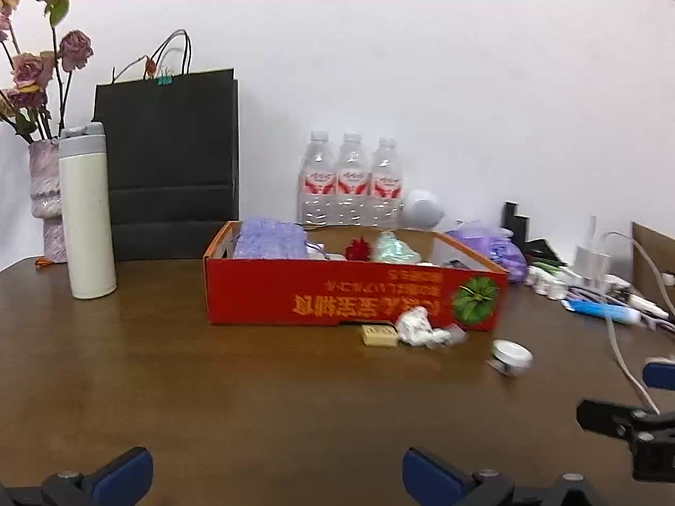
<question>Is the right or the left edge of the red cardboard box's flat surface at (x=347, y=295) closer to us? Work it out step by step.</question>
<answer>Normal (right, down, forward): [0.15, 0.26, -0.95]
Result: Left</answer>
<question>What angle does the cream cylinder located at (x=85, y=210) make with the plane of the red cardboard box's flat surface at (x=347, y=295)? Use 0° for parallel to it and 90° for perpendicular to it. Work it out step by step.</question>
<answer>Ends: upper (x=83, y=123); lower (x=94, y=298)
Axis, lower to upper (right, down, forward): [0.09, -0.97, -0.21]
Other normal: [0.15, 0.26, -0.95]
Result: 2°</answer>
